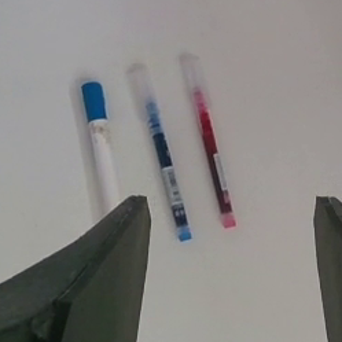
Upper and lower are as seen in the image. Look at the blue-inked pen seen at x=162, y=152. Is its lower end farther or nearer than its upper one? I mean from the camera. nearer
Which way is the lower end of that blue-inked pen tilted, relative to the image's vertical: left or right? right
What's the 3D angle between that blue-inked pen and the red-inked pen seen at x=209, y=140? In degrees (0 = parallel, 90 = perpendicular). 4 degrees
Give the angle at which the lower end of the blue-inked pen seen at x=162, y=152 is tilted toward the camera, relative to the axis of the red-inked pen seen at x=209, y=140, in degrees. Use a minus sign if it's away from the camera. 0
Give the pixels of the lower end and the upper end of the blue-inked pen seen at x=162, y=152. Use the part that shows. x=187, y=240 and x=137, y=64
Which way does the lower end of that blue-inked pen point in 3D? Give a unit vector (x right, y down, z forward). x=0.27, y=0.93, z=-0.24
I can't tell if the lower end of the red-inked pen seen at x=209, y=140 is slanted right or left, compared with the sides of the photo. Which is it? right
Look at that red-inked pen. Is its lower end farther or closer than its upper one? closer
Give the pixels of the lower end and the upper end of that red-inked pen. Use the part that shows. x=230, y=227 and x=189, y=53
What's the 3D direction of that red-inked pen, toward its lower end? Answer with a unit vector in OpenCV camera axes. x=0.20, y=0.95, z=-0.24
